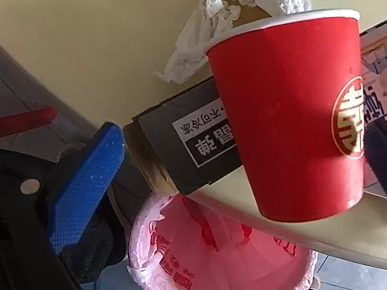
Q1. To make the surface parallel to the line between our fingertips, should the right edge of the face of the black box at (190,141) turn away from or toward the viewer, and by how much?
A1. turn it 18 degrees toward the viewer

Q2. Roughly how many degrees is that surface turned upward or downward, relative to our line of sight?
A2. 2 degrees upward

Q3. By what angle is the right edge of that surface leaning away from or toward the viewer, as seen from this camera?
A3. 8 degrees away from the viewer

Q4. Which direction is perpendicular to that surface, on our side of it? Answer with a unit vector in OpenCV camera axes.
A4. [0.16, -0.02, -0.99]

